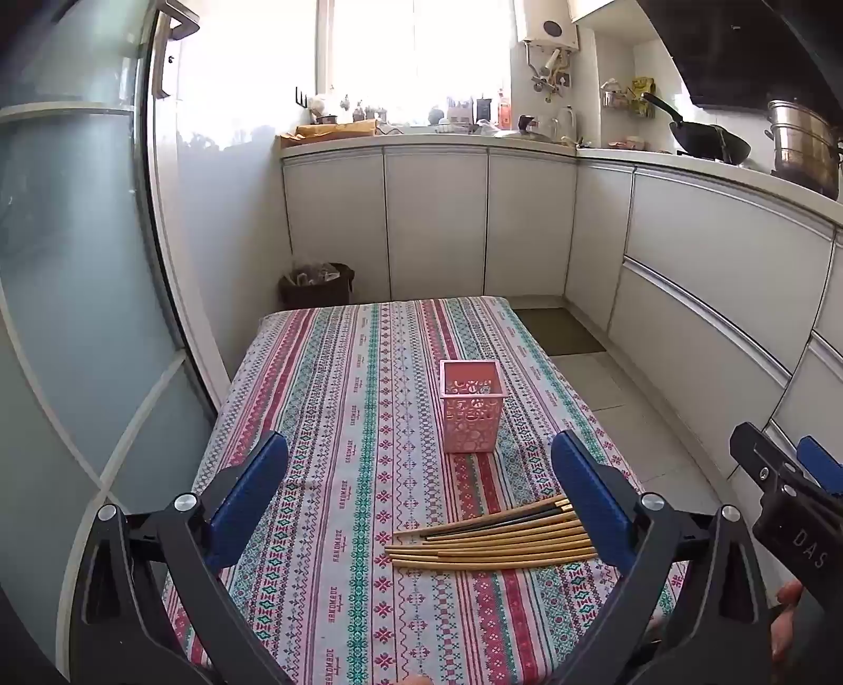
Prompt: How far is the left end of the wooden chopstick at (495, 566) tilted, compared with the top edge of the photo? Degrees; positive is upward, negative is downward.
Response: -2

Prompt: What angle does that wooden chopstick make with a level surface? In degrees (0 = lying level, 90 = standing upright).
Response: 0°.

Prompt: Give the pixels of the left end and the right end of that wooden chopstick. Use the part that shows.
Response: (392, 562) and (596, 555)

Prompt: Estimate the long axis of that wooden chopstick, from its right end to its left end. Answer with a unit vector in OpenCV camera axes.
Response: [-1.00, -0.03, 0.09]

